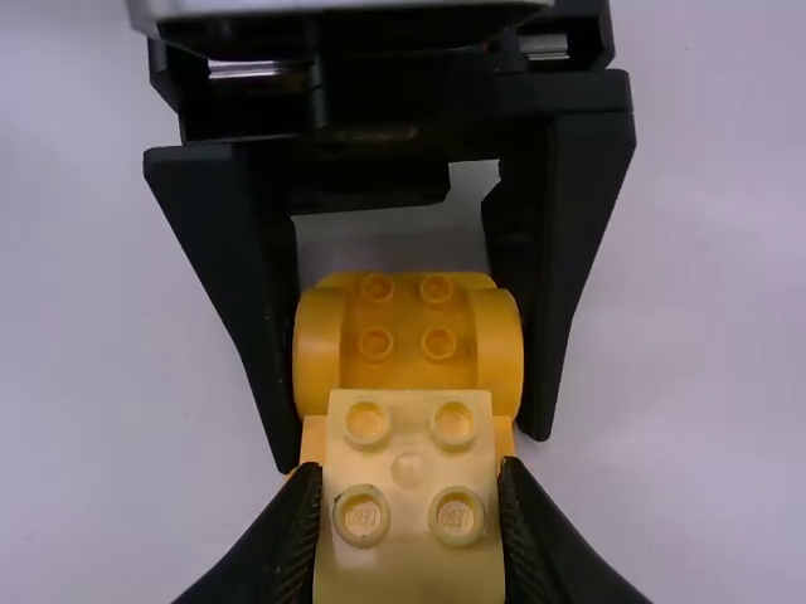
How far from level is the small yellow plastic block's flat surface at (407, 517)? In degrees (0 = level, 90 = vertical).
2°
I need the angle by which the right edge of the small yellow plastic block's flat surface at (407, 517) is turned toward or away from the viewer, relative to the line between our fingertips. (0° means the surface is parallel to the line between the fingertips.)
0°
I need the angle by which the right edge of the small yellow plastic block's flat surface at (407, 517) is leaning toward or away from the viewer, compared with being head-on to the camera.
0°
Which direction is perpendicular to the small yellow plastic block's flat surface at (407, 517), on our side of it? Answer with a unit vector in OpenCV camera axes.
[-0.01, -0.50, -0.87]
